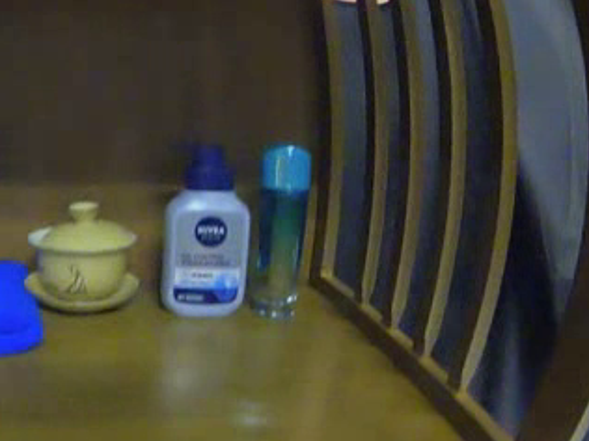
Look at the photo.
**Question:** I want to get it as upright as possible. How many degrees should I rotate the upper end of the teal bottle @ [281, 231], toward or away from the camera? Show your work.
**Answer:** Ends: upper [284, 144]; lower [272, 318]
Axis, lower to upper (right, down, forward): (0.08, -0.96, -0.27)
Up: (0.10, -0.97, -0.22)
Result: Turn it 3 degrees away from the camera.

